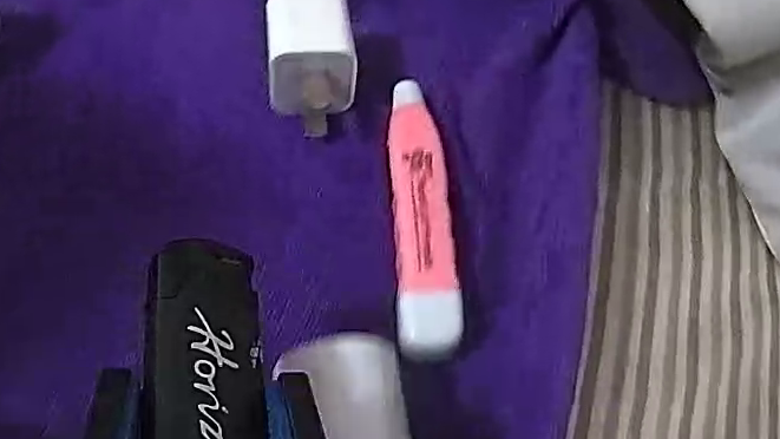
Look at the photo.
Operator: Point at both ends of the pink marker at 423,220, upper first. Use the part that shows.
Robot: 410,80 and 430,360
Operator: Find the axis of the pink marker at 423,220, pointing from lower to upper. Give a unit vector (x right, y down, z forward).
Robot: (-0.03, -0.83, 0.56)
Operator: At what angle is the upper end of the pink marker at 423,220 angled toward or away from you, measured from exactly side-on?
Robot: 35° away
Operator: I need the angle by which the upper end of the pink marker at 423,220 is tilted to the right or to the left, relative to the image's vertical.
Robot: 4° left
